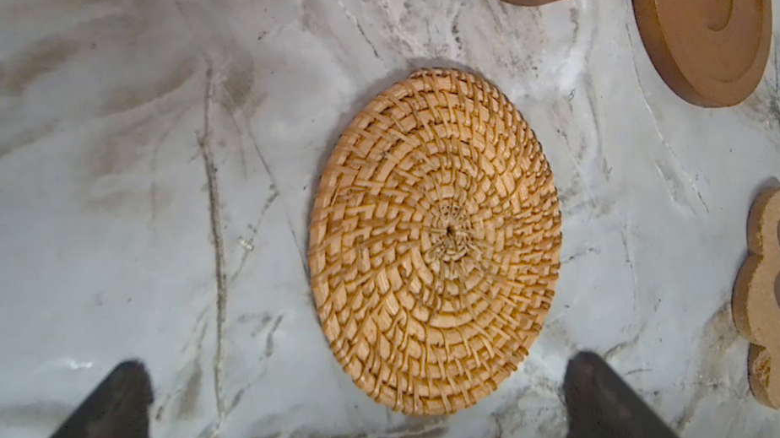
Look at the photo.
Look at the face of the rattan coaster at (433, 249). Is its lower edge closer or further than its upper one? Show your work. Normal (right, down, forward): (0.56, 0.10, -0.82)
Result: Further
